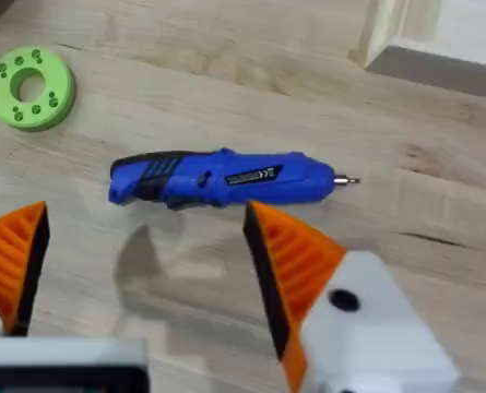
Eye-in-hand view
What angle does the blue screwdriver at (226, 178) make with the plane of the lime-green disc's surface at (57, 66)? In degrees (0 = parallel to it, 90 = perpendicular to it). 3 degrees.
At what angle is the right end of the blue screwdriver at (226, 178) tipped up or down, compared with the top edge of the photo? 0 degrees.
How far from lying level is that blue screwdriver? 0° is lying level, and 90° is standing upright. 3 degrees.
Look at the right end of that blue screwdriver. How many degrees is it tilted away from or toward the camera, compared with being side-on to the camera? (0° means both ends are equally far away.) Away by 4 degrees.
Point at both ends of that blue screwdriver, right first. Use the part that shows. (358, 178) and (109, 179)
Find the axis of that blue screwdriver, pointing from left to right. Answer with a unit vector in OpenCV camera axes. [1.00, 0.00, 0.10]
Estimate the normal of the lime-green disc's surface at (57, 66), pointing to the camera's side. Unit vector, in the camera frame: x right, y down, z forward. [0.14, -0.13, -0.98]
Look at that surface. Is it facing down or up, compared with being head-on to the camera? Up.
